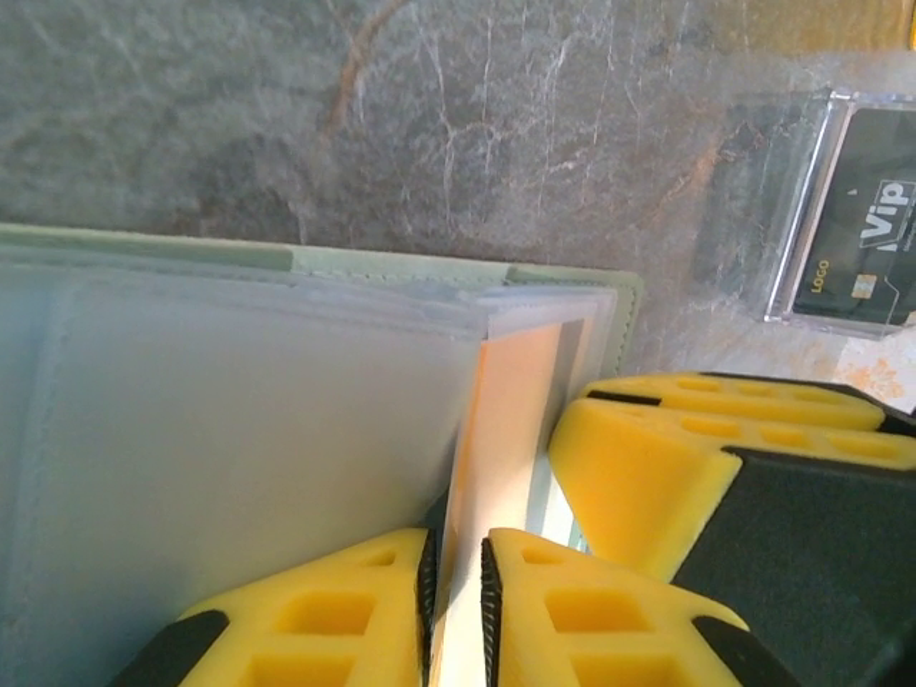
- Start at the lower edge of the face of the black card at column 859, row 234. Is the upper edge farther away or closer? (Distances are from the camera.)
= closer
